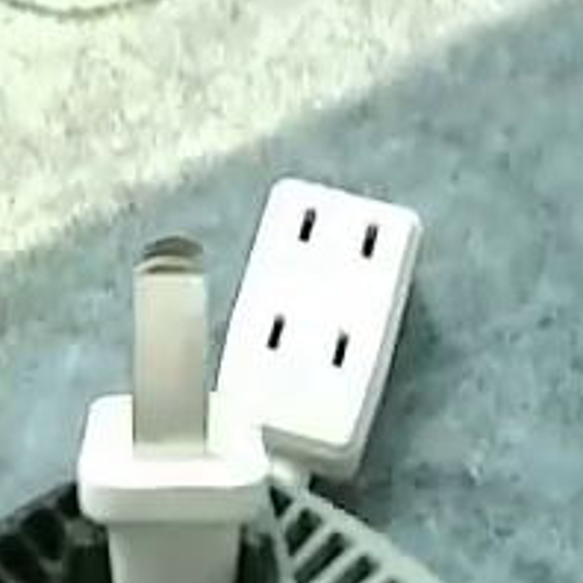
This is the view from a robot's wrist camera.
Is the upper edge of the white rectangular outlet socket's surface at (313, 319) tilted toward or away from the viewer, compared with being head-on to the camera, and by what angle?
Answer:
away from the viewer by 21°
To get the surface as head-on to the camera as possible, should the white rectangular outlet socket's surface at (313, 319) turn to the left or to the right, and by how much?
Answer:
turn it to the right by 3°
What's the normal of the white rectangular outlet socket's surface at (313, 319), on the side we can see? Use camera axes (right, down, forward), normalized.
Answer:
(-0.07, -0.37, -0.93)
